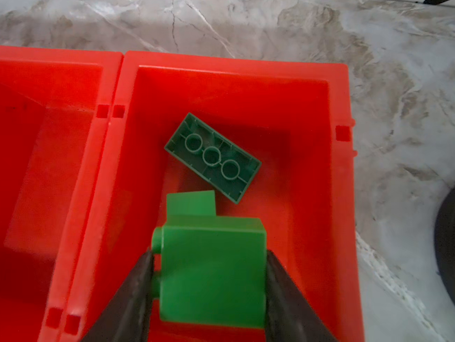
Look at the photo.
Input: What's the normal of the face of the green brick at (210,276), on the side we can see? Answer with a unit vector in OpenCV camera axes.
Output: x=0.01, y=0.12, z=-0.99
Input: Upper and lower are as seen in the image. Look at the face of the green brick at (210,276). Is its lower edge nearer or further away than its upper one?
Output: further away
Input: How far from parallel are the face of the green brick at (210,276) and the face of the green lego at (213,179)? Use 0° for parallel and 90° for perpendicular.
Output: 13°
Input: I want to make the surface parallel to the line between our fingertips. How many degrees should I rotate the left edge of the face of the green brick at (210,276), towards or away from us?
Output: turn it 5° towards us
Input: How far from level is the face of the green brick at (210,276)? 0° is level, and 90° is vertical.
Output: 14°
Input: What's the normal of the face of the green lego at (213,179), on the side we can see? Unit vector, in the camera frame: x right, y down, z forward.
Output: x=-0.01, y=-0.11, z=-0.99
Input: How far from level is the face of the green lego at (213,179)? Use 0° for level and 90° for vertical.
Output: 1°
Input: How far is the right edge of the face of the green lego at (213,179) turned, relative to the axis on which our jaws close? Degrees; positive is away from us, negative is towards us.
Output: -6
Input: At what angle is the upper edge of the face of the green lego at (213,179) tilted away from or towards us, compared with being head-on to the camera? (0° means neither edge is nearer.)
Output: 4° away from us
